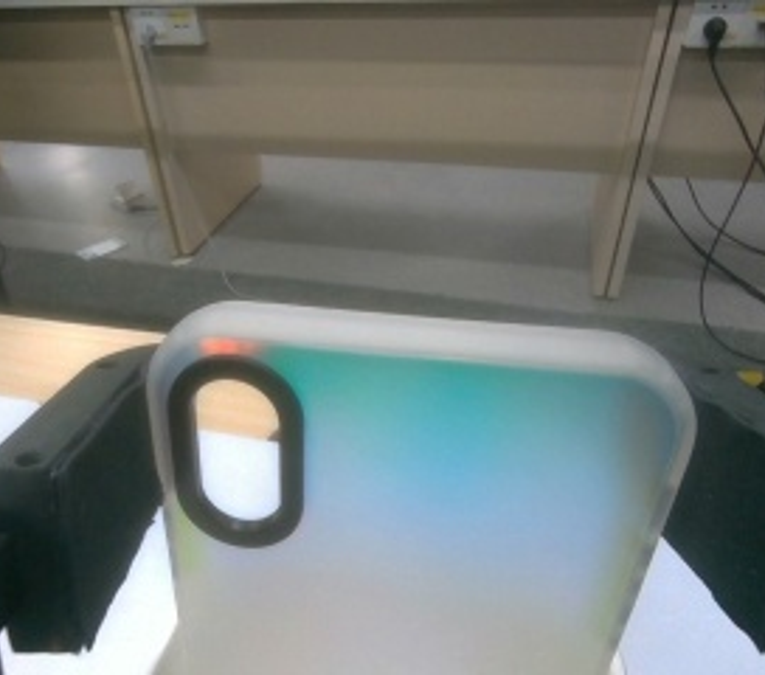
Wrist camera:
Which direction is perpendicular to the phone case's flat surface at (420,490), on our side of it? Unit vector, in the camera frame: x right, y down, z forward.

(-0.02, 0.41, -0.91)

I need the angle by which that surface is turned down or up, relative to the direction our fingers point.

6 degrees down

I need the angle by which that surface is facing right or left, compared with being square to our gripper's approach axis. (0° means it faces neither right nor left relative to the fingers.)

5 degrees left

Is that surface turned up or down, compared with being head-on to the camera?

down

